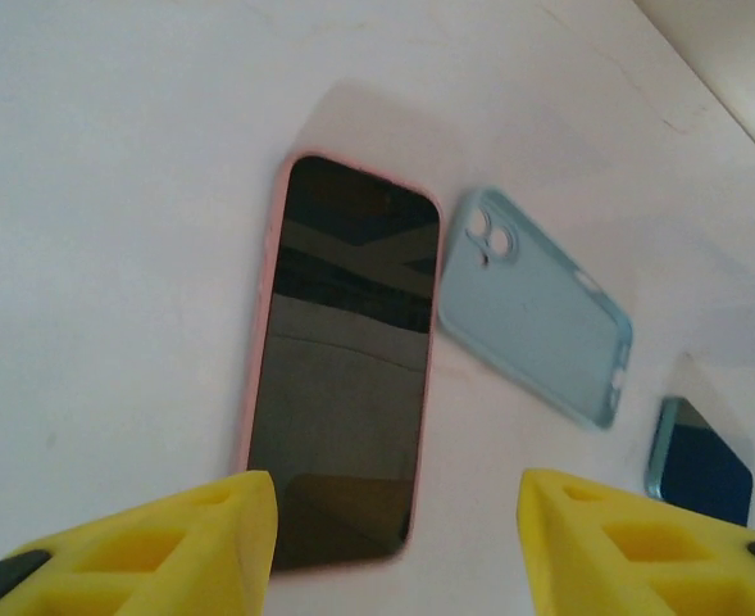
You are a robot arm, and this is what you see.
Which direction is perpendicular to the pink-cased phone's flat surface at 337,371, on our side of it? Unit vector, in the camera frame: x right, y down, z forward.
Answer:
(0.56, -0.06, -0.82)
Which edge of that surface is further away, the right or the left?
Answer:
right
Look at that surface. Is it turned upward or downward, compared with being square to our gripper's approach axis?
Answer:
up
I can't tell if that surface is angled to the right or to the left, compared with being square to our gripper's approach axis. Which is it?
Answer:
right
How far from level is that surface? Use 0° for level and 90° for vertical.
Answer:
1°
